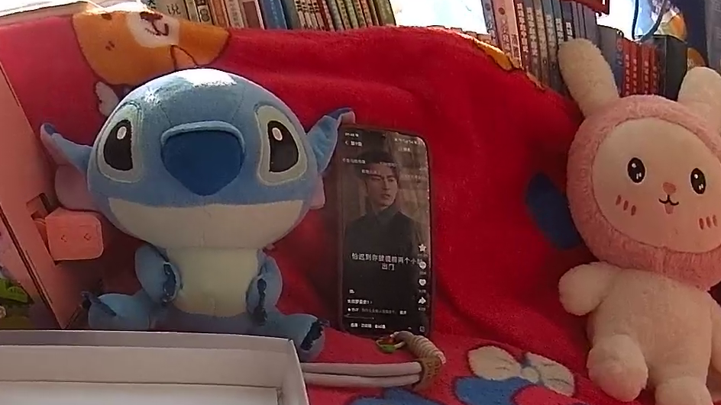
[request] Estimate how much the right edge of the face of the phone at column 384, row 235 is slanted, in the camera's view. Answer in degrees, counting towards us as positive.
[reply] -18
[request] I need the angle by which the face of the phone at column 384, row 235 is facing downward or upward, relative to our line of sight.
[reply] 7 degrees upward
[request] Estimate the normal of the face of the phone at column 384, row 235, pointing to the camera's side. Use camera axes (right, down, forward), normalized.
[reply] (0.26, -0.18, -0.95)
